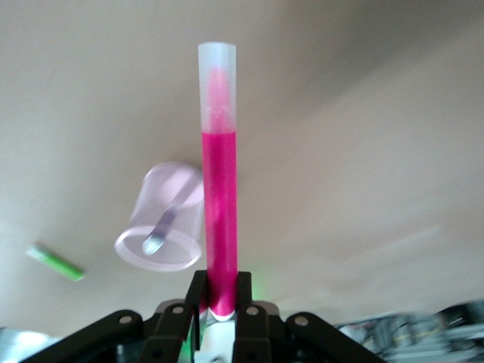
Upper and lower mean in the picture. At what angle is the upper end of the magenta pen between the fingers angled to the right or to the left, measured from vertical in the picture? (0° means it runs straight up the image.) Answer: 1° to the left.
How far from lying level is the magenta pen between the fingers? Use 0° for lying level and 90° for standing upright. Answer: 34°.
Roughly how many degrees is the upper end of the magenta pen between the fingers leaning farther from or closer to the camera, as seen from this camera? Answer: 17° closer to the camera.
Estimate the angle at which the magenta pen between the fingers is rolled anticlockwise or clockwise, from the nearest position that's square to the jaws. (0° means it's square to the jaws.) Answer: 0°.
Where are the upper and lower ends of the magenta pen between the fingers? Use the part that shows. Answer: [216, 42] and [223, 321]
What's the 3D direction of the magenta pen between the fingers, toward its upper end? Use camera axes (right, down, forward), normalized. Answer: (0.00, -0.97, -0.24)
